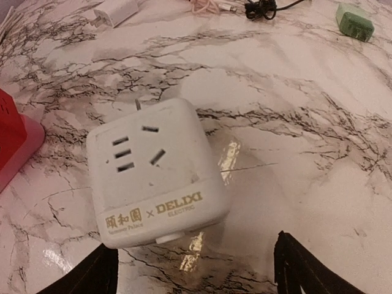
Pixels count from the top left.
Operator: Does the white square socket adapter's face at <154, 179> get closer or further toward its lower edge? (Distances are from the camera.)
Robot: Closer
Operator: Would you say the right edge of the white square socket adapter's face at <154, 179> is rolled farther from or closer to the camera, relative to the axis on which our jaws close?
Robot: Closer to the camera
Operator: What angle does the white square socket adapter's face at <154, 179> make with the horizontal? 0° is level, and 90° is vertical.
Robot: 2 degrees
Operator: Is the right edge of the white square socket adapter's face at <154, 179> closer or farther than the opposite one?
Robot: Closer
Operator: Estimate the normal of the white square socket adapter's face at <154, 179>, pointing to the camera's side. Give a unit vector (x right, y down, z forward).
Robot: [-0.13, -0.38, -0.91]
